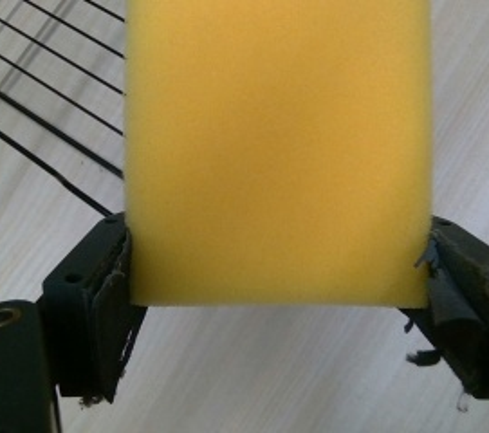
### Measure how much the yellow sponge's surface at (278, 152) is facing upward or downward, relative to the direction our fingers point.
17 deg up

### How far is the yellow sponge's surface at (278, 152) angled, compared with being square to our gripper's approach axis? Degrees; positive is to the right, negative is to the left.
-1

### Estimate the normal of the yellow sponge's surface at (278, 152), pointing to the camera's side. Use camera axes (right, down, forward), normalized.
(0.00, 0.02, -1.00)

